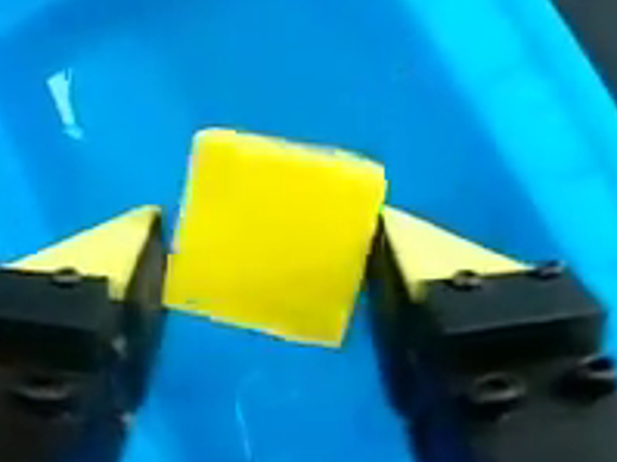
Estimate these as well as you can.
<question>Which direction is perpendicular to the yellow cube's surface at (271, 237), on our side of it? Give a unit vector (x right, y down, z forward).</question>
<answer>(-0.01, 0.27, -0.96)</answer>
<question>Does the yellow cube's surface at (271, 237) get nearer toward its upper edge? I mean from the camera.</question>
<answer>Yes</answer>
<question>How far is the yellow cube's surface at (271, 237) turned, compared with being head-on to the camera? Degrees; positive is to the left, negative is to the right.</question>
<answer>4</answer>
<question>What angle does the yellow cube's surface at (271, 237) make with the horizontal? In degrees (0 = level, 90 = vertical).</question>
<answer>12 deg</answer>
